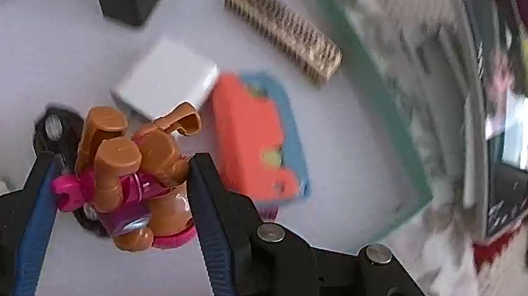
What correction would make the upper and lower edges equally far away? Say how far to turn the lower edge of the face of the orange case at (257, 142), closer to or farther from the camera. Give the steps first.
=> Normal (right, down, forward): (0.28, -0.43, -0.86)
Result: turn it 27° farther from the camera
